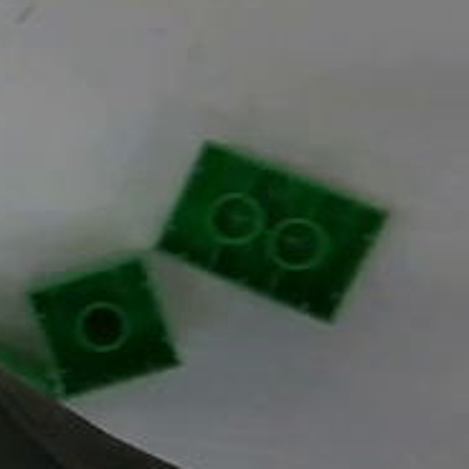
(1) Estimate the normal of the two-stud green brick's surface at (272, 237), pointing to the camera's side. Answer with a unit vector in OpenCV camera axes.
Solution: (0.19, 0.05, -0.98)
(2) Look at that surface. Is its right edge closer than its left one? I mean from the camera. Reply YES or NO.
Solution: NO
